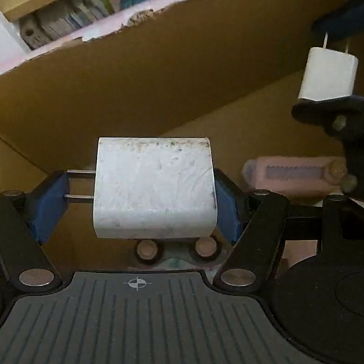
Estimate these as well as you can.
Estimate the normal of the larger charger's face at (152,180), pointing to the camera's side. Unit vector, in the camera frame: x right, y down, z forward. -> [0.08, -0.39, -0.92]
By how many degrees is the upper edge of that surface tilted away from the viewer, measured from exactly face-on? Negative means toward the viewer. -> 23
